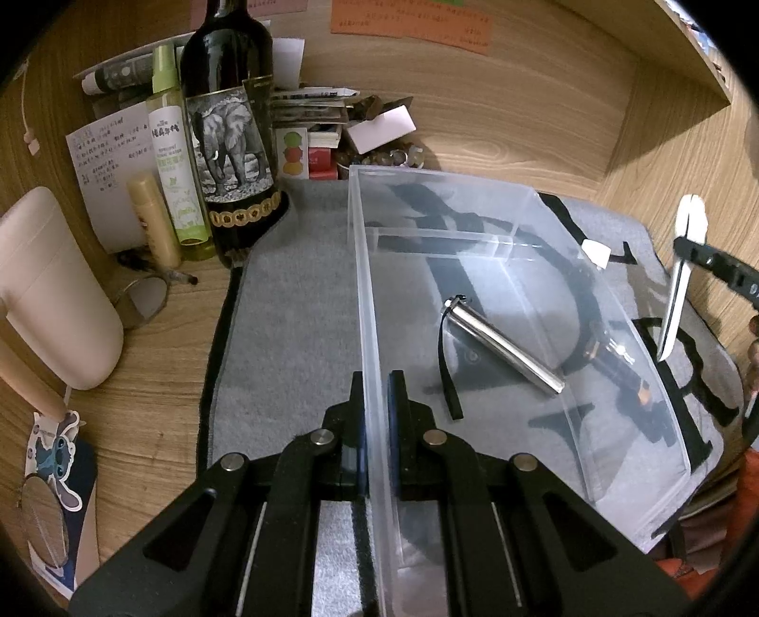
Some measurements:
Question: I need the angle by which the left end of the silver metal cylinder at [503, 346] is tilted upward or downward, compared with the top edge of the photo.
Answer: 38 deg upward.

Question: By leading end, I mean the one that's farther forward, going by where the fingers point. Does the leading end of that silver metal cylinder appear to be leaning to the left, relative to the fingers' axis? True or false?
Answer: True.

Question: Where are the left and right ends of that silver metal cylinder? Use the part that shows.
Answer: [444, 302] and [561, 392]

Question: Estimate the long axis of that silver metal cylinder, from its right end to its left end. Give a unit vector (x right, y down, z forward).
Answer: (-0.75, -0.58, 0.32)

